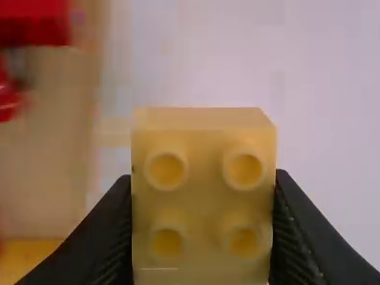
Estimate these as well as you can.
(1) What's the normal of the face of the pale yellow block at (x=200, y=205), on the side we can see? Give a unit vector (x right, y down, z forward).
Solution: [-0.01, 0.25, -0.97]
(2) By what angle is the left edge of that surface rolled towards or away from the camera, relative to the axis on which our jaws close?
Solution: Towards by 1 degree
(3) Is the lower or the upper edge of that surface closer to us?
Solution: Upper
